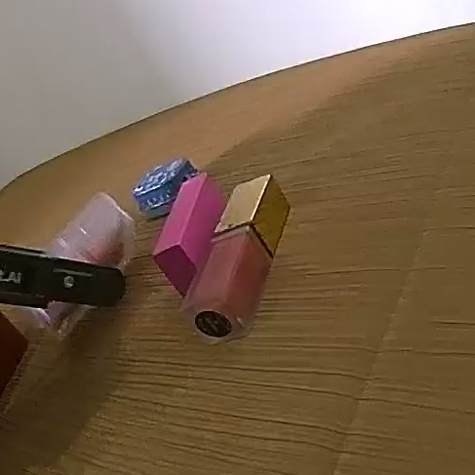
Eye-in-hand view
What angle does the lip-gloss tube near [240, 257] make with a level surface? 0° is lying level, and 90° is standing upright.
6°

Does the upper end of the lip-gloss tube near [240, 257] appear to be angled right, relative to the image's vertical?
yes

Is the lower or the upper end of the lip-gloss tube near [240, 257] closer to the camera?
the lower end

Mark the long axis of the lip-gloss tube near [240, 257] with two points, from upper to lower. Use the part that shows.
[273, 176] and [210, 340]

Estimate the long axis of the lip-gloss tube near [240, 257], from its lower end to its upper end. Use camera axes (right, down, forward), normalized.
(0.30, -0.74, 0.61)

